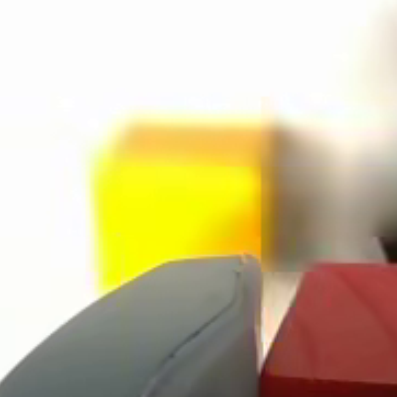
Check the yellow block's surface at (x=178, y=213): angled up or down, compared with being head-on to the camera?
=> down
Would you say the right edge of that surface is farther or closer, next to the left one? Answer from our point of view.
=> closer
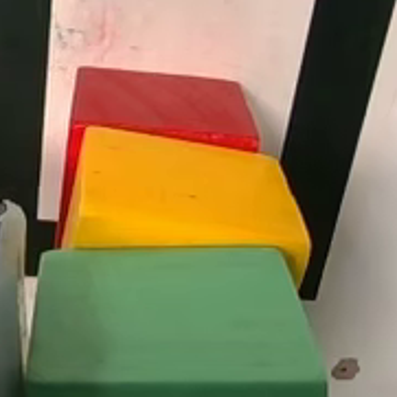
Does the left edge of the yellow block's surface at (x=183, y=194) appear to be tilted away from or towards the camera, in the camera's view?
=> towards the camera
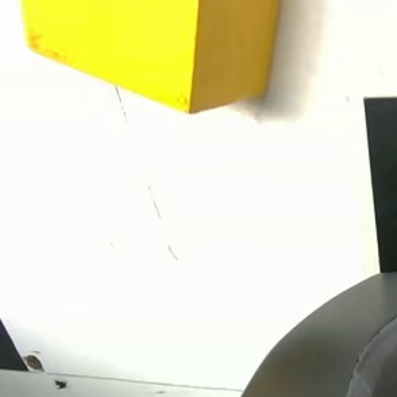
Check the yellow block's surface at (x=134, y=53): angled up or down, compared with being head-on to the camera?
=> down
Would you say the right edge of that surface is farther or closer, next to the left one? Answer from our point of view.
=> closer
